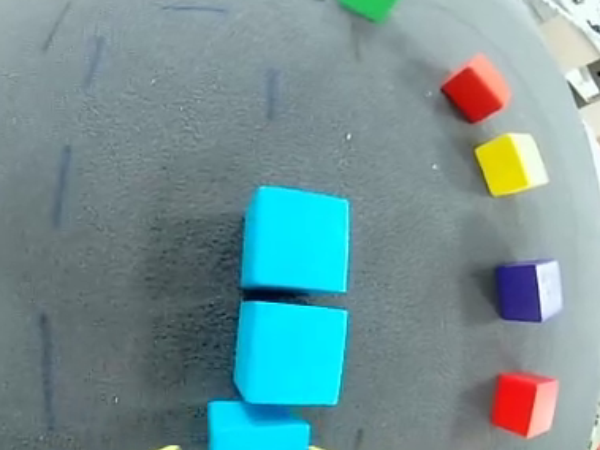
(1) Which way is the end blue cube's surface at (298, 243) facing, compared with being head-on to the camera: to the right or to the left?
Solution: right
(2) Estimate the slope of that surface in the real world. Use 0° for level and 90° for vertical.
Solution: 2 deg
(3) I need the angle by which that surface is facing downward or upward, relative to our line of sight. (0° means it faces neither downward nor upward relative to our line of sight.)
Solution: 11 deg up
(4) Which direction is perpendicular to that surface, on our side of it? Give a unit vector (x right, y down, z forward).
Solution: (0.29, -0.24, -0.93)
